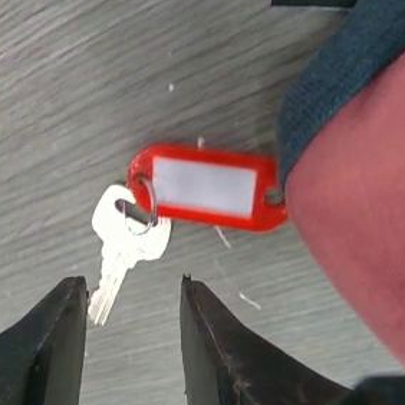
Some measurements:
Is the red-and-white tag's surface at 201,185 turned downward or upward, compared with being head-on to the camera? down
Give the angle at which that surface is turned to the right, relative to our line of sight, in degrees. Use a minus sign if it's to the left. -14
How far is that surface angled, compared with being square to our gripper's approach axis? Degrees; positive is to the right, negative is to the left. -21
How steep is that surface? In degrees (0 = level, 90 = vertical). 1 degree
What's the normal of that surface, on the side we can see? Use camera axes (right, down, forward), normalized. (-0.23, 0.33, -0.92)
